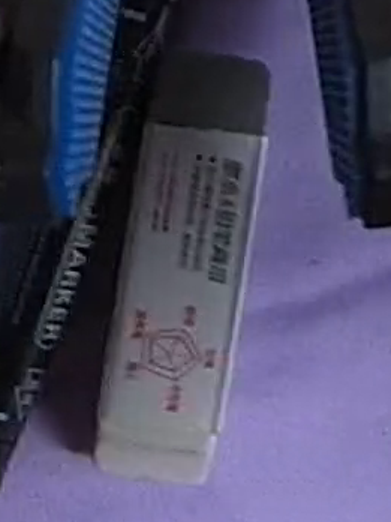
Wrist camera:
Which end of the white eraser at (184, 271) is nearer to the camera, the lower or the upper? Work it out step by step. Ends: upper (222, 54); lower (144, 481)
Axis, lower to upper (right, down, forward): [0.16, -0.98, -0.12]
Result: the upper end
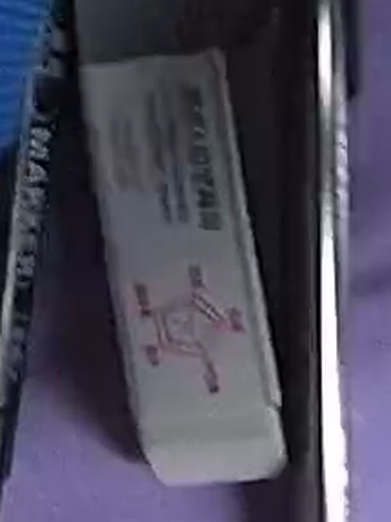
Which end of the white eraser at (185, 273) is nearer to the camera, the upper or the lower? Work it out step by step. Ends: upper (144, 57); lower (232, 484)
Axis, lower to upper (right, down, forward): [-0.17, -0.97, -0.19]
Result: the upper end
